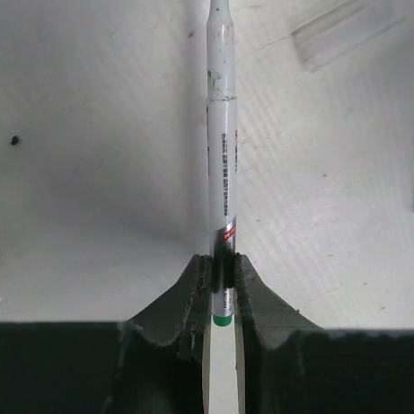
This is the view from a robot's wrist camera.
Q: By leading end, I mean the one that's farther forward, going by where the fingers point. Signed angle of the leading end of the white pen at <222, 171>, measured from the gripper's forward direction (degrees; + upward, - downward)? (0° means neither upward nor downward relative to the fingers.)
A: 68
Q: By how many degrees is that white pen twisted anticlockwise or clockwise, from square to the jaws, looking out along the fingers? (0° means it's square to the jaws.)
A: 0 degrees
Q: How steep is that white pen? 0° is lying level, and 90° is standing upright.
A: 2 degrees
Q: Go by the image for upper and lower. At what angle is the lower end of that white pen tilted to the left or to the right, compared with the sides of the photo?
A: 1 degree to the right
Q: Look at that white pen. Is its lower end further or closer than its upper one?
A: further
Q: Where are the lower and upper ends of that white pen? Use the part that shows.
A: <224, 325> and <220, 0>
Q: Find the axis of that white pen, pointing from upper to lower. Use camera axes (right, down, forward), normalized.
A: x=0.03, y=0.90, z=0.43
